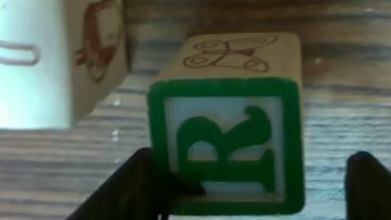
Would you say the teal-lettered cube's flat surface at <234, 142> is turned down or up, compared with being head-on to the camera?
down
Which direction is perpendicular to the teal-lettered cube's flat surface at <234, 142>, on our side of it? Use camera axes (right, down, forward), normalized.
x=-0.18, y=0.30, z=-0.94
